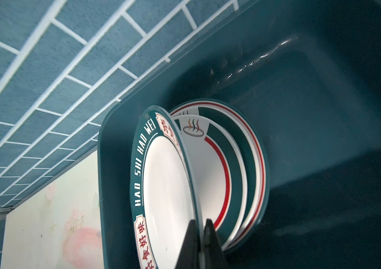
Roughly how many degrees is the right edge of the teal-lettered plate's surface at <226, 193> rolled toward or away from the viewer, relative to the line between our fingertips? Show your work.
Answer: Normal (right, down, forward): [-0.58, -0.24, -0.77]
Line between the fingertips: [1.00, 0.00, -0.04]
Result: 33 degrees toward the viewer.
